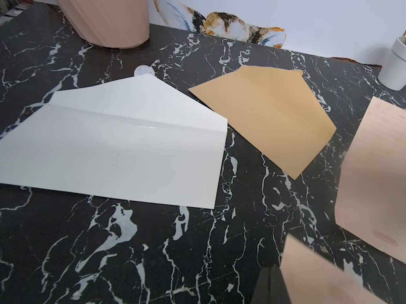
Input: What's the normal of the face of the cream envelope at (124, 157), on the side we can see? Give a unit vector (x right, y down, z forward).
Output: x=-0.04, y=-0.61, z=-0.79
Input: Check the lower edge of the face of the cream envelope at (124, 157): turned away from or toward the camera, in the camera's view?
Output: Toward.
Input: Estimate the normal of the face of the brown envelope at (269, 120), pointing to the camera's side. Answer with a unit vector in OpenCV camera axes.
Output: x=-0.07, y=-0.62, z=-0.78
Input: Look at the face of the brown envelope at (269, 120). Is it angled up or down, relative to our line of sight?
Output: Up.
